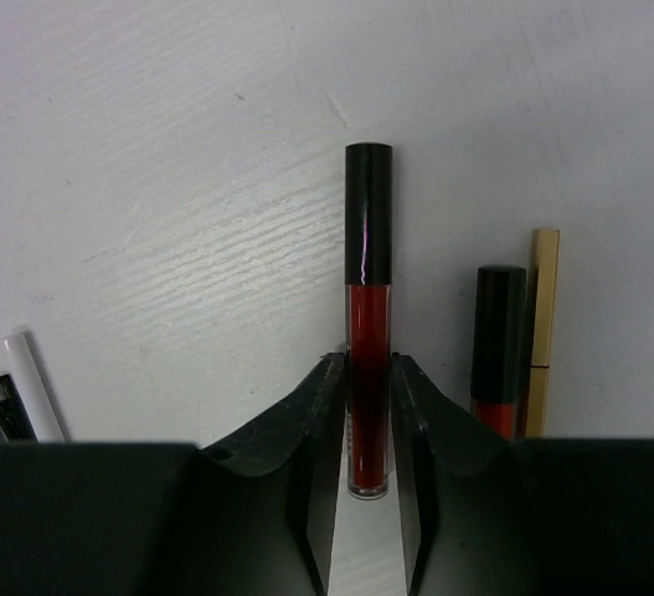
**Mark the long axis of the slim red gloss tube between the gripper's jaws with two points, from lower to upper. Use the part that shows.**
(368, 499) and (368, 143)

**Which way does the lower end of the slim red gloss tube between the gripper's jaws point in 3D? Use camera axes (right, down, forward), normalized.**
(0.01, 0.99, 0.15)

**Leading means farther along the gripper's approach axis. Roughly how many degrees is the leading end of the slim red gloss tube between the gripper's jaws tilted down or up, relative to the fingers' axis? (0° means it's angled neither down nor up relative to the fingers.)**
up by 49 degrees

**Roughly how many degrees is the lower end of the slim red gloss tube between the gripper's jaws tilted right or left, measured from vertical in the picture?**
0 degrees

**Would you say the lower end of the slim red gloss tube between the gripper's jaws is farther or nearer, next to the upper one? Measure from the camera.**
farther

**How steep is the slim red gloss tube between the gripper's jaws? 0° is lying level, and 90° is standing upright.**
1 degree

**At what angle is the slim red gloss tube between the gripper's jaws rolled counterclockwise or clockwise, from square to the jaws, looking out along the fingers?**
clockwise by 1 degree

